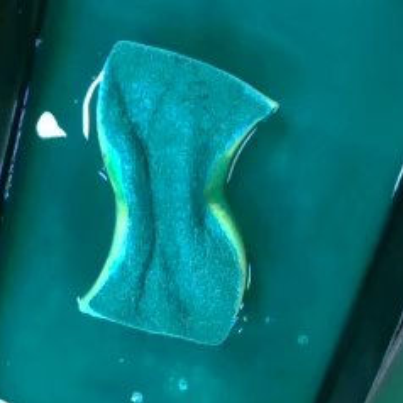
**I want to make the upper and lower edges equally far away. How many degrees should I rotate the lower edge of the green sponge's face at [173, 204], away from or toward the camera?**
Turn it toward the camera by 7°.

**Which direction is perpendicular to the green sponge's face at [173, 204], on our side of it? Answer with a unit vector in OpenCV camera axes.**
x=0.03, y=0.11, z=-0.99

